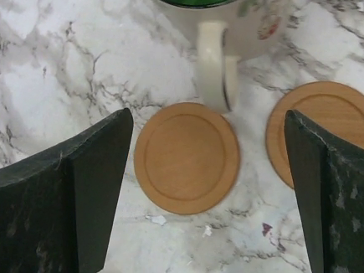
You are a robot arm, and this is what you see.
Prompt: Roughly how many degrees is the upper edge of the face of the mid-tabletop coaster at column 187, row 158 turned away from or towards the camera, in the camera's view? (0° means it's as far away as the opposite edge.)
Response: 0 degrees

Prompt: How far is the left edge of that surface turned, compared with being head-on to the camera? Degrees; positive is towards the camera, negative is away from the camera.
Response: -17

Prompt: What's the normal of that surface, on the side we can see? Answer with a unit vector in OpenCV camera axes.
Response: [-0.31, -0.07, -0.95]

